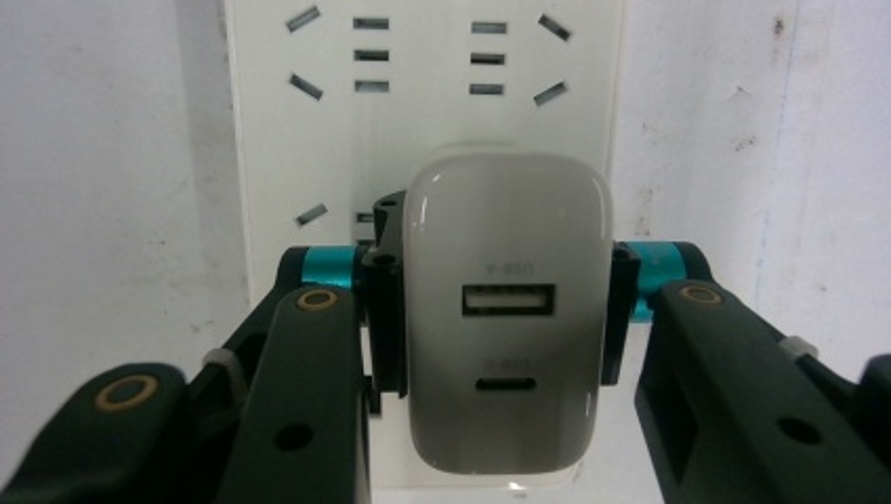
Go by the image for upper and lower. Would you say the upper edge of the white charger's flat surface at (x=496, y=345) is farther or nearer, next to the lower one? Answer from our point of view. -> nearer
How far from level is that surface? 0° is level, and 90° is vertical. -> 4°
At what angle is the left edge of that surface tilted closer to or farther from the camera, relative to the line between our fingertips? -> farther by 2°
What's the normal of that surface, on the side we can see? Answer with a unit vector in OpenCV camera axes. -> [-0.02, 0.19, -0.98]
